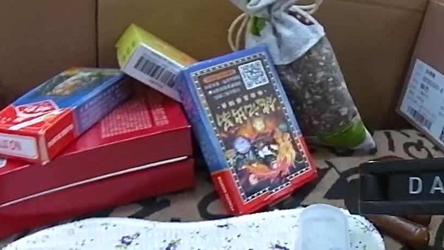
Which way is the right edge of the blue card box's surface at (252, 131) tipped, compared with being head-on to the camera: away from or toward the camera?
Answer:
Away
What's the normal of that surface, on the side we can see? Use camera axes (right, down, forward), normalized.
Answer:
[0.39, -0.21, -0.89]
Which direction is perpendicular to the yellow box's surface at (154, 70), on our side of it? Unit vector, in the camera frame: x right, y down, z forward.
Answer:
[0.25, 0.44, -0.86]
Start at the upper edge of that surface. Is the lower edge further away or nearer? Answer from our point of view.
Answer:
Further away
